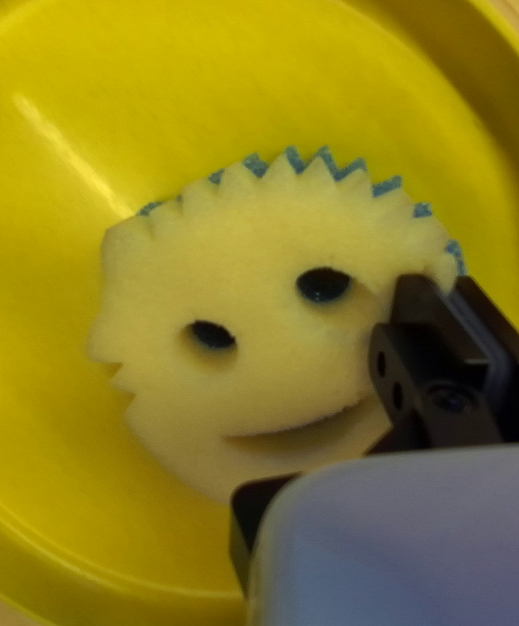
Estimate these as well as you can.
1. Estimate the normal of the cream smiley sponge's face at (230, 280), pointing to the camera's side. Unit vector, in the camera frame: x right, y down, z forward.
x=-0.07, y=0.40, z=-0.91
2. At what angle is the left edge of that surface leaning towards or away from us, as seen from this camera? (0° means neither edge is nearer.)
Away by 7°.
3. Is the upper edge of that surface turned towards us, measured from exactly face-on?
Yes.
